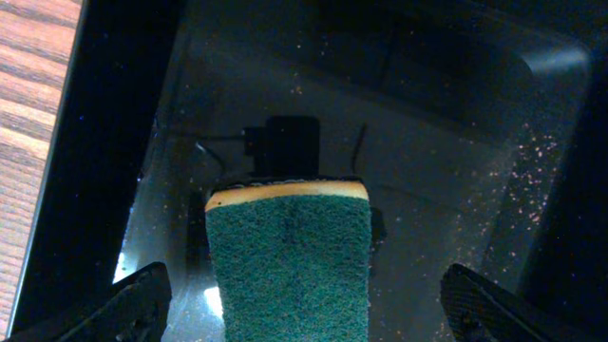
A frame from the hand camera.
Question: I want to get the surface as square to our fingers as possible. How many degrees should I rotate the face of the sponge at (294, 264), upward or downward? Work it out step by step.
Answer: Normal (right, down, forward): (0.07, 0.11, -0.99)
Fingers: (0.01, -0.44, 0.90)
Result: turn it 20° down

